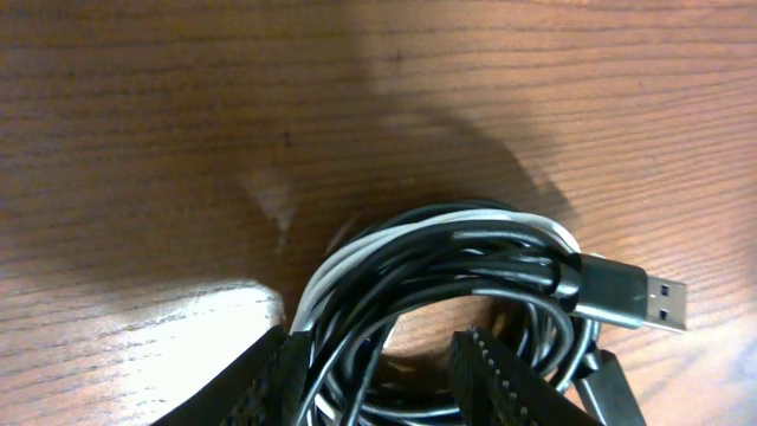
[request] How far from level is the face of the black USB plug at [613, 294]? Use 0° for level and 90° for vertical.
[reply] 31°
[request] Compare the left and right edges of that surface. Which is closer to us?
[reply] Left
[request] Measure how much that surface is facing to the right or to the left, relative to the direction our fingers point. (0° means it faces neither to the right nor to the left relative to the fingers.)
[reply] Right by 6°
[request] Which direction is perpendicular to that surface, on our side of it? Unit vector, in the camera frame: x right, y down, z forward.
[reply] (0.09, -0.18, -0.98)
